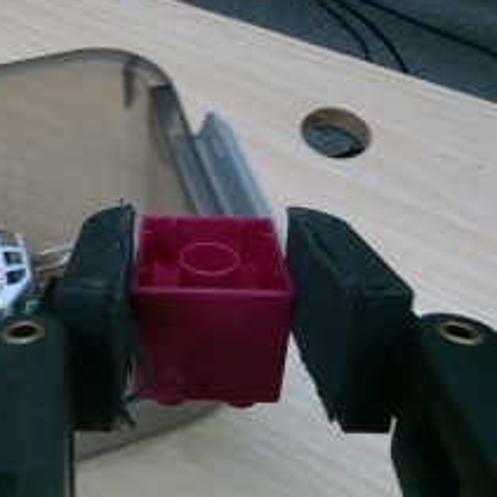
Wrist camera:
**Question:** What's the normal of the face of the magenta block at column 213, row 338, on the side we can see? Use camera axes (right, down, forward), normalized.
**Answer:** x=0.13, y=0.45, z=-0.89

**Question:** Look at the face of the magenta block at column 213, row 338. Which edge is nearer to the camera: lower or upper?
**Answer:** the upper edge

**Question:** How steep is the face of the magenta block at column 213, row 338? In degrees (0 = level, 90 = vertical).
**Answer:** 57°

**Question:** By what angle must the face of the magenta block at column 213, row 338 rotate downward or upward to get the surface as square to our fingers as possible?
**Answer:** turn it upward by 5°

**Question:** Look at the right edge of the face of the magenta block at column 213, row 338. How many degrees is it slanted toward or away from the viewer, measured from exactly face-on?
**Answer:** away from the viewer by 4°

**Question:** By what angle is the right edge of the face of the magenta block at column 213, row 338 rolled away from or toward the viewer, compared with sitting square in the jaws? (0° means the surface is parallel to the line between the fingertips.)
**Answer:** toward the viewer by 1°

